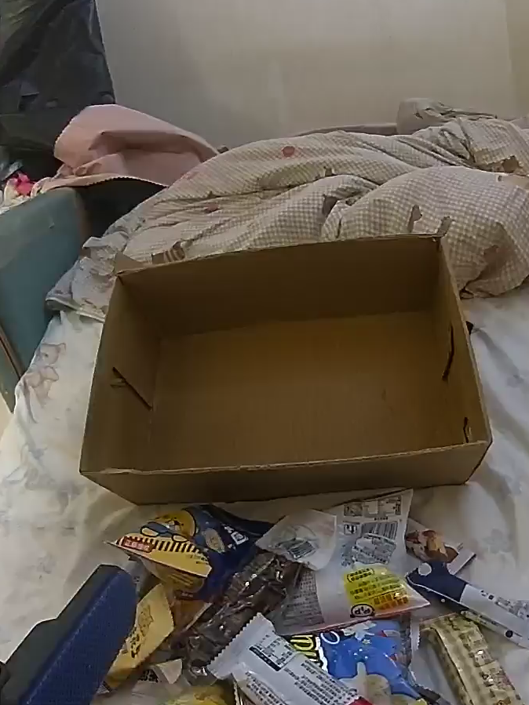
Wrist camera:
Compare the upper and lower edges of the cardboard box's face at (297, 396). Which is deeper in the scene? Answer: Upper
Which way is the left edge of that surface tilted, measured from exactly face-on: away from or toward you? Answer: Away
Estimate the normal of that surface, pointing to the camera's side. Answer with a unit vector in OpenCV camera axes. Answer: x=-0.20, y=-0.55, z=-0.81
